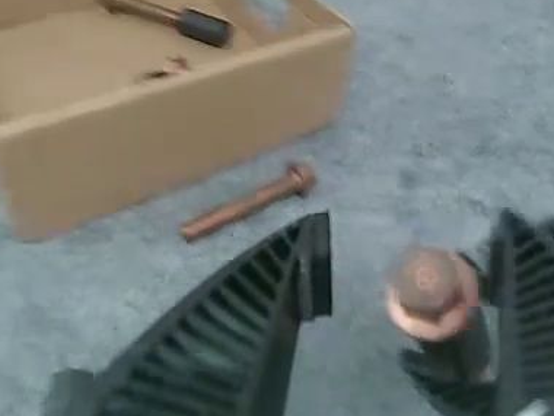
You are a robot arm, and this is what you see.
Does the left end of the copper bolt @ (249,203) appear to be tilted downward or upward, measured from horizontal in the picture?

Downward

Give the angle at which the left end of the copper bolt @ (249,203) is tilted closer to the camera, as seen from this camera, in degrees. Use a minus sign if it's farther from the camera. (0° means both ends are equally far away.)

19

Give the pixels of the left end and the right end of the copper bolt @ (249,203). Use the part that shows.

(182,236) and (314,173)

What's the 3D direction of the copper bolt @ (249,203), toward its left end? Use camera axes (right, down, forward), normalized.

[-0.84, 0.41, -0.35]

